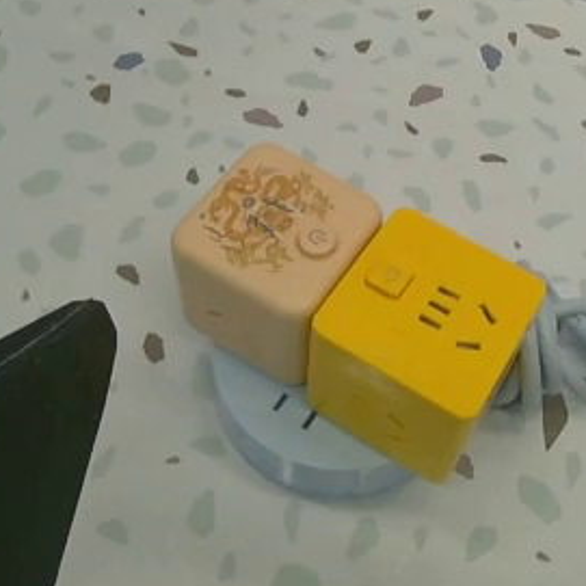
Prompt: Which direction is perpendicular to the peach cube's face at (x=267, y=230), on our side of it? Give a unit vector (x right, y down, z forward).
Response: (0.00, -0.49, -0.87)

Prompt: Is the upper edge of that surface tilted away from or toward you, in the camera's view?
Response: away

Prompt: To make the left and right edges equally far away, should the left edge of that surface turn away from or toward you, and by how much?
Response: turn it toward me by 2 degrees

